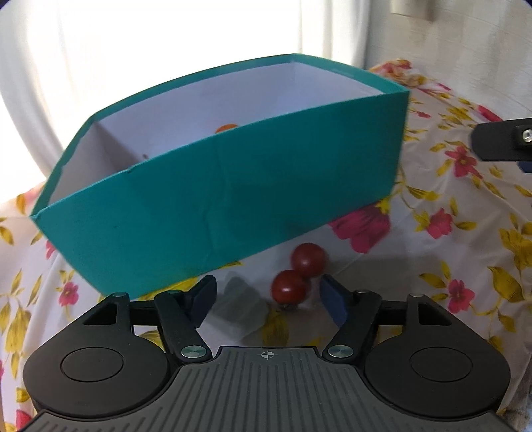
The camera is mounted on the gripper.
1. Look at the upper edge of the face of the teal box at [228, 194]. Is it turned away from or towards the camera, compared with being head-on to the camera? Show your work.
Normal (right, down, forward): x=0.38, y=0.64, z=-0.66
Result: towards
